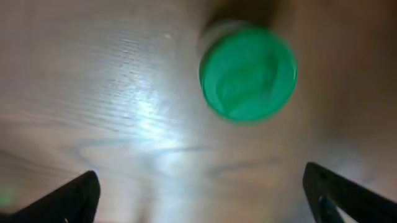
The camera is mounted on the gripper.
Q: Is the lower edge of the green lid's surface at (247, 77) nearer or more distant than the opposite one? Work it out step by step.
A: Normal (right, down, forward): [0.04, 0.40, -0.92]
Result: More distant
